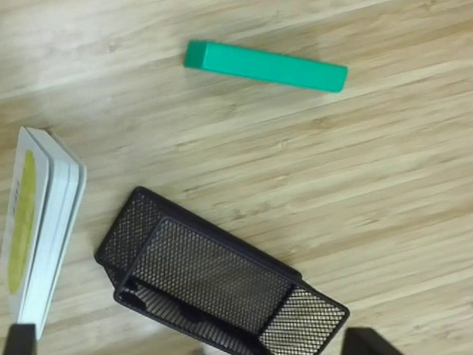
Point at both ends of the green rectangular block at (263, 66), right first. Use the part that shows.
(344, 80) and (186, 52)
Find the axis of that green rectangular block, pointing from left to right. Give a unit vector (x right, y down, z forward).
x=0.89, y=0.14, z=0.44
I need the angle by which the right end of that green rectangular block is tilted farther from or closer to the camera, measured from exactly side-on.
farther by 26 degrees
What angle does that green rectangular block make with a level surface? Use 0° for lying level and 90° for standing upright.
1 degree
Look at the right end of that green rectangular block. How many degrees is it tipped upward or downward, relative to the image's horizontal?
down by 10 degrees
